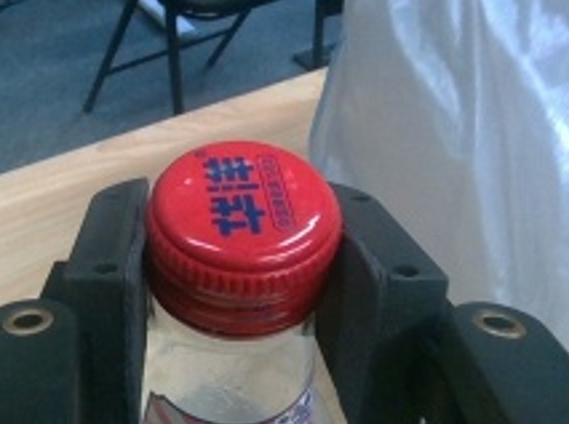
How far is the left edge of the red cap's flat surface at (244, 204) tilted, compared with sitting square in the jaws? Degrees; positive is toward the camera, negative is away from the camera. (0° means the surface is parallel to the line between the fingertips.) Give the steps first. Normal (right, down, forward): [0.11, -0.74, -0.66]
Line between the fingertips: [0.98, 0.00, 0.18]
Result: -1
